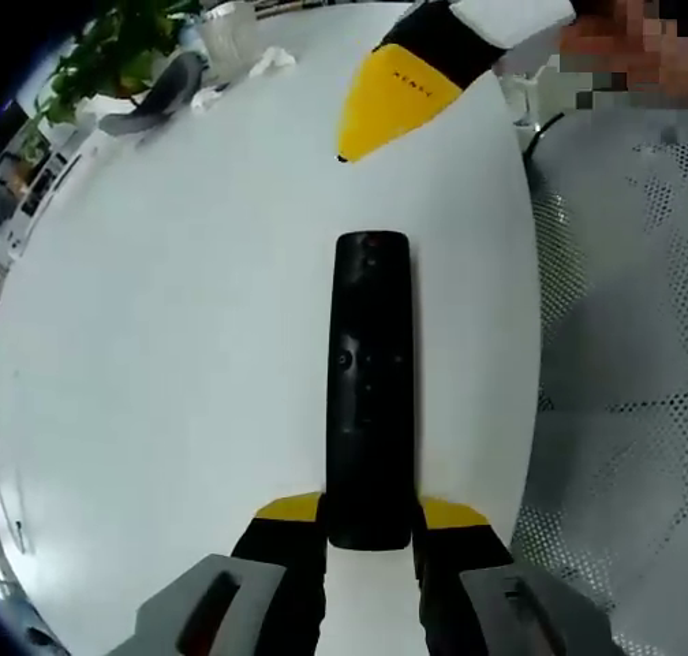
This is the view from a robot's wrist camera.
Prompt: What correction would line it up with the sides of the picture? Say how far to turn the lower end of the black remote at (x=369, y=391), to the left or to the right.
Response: turn it left by 1°

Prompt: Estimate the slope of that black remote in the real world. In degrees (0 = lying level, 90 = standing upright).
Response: 2°

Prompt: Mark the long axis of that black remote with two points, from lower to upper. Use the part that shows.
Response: (x=372, y=550) and (x=368, y=231)

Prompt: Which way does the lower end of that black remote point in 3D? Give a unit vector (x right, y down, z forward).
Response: (-0.01, 0.97, -0.26)

